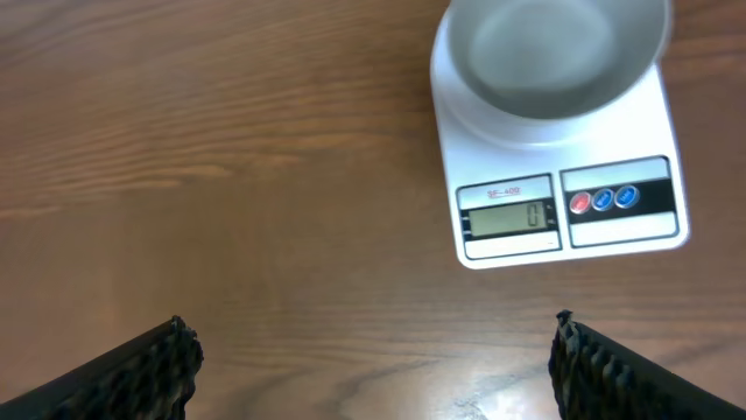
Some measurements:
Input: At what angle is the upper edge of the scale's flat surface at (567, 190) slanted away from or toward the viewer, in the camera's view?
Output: 2 degrees away
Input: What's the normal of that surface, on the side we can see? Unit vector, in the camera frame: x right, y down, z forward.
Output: [-0.25, 0.01, -0.97]
